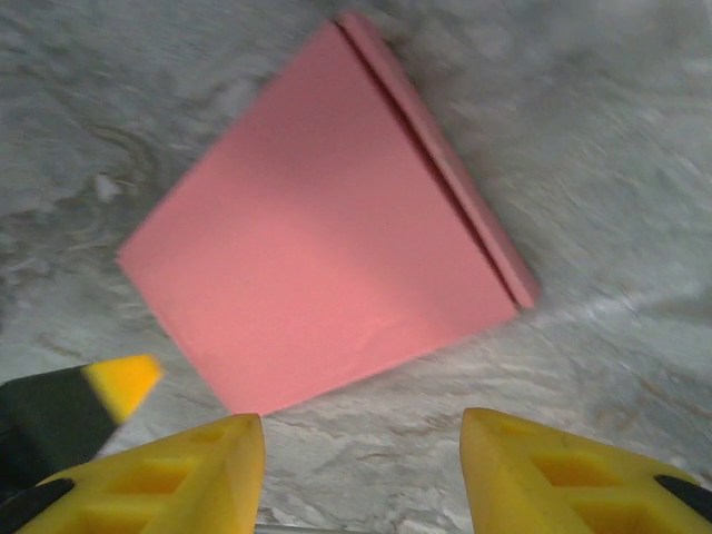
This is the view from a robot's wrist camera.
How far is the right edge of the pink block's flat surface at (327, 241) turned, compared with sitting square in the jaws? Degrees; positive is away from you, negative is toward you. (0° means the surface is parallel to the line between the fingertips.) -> -24
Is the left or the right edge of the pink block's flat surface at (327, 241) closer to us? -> Right
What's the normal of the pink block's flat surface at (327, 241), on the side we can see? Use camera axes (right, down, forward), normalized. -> (-0.41, 0.35, -0.84)
